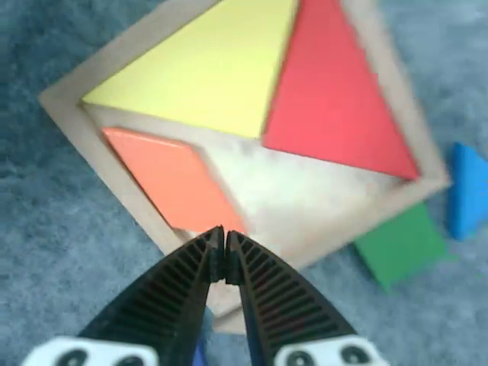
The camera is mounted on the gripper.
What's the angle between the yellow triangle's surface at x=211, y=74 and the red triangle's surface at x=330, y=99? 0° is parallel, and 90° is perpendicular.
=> 1°
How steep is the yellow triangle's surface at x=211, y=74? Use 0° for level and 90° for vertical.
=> 1°
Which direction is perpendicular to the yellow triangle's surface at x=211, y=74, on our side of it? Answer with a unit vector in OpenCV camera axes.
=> (0.04, 0.31, -0.95)
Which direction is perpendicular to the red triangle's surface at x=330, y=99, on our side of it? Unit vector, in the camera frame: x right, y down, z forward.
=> (0.06, 0.30, -0.95)
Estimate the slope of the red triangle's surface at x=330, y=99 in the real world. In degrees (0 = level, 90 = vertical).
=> 1°
